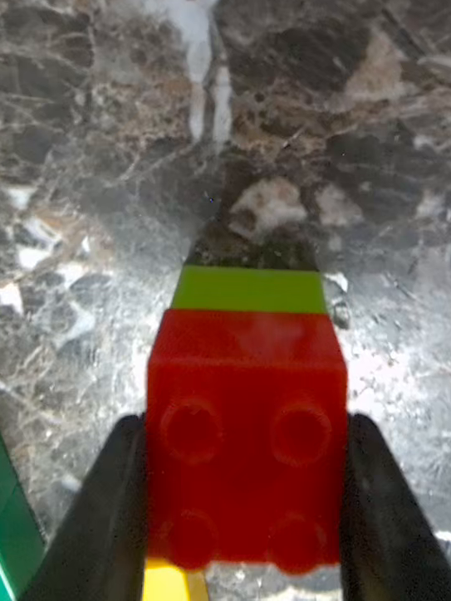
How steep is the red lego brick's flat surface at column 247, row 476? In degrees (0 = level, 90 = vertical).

12 degrees

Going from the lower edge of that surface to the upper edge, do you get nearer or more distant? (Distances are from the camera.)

nearer

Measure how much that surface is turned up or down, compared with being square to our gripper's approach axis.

up by 28 degrees

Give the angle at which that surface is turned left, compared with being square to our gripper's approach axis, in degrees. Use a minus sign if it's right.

0

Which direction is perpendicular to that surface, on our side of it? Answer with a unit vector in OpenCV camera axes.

[-0.03, 0.27, -0.96]

